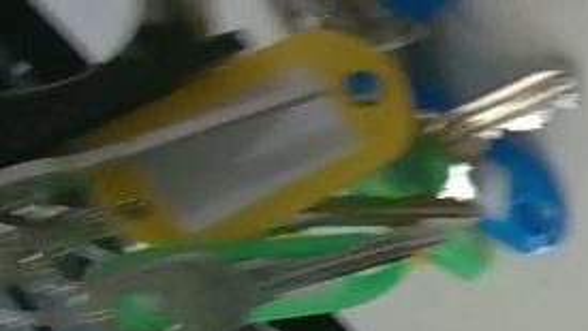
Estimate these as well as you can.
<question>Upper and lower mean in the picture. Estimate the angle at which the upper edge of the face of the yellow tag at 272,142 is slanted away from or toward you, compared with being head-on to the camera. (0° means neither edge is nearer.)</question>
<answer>5 deg away from me</answer>
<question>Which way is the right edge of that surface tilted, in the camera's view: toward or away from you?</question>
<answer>toward me</answer>
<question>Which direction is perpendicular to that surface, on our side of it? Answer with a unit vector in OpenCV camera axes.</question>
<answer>(-0.22, -0.07, -0.97)</answer>
